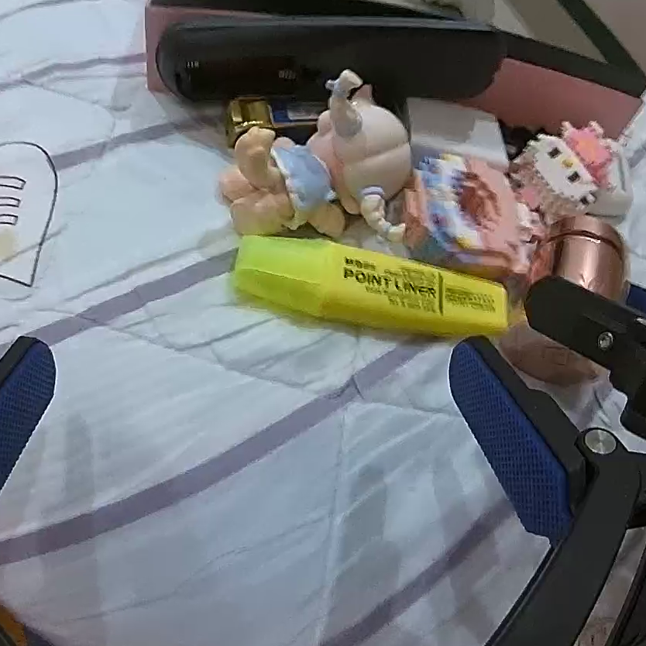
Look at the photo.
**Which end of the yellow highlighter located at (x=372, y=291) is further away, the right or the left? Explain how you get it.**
Ends: right (x=512, y=315); left (x=232, y=263)
Axis, left to right (right, down, forward): [0.96, 0.18, 0.23]
Result: right

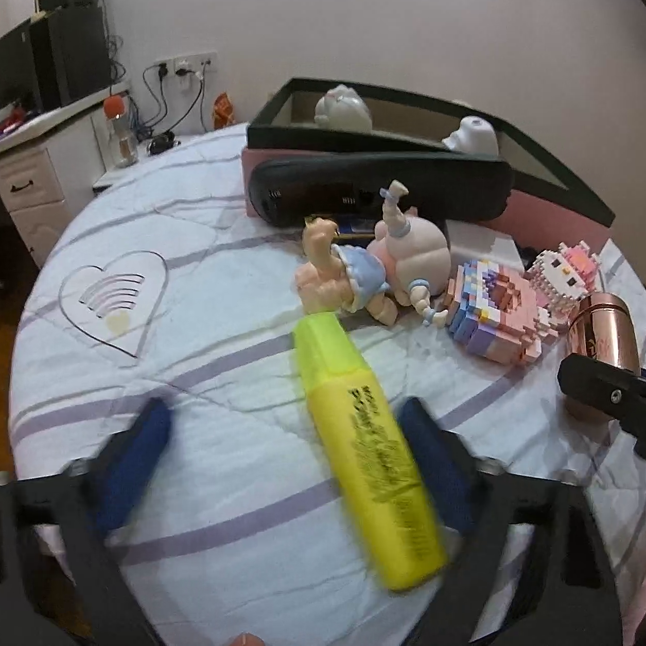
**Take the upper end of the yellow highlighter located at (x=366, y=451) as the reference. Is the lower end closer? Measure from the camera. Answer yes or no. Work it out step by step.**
Ends: lower (x=418, y=586); upper (x=308, y=313)
Axis, upper to lower (right, down, forward): [0.35, 0.75, -0.57]
Result: yes

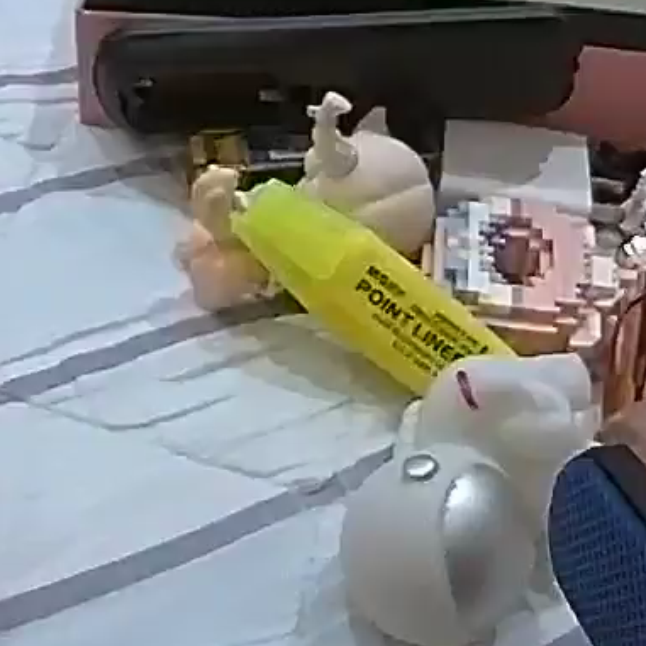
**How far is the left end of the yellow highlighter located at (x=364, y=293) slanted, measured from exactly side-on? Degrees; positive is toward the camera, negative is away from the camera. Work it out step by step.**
Ends: left (x=243, y=197); right (x=485, y=388)
Axis, right to left (right, down, forward): [-0.78, -0.62, -0.03]
Result: 2

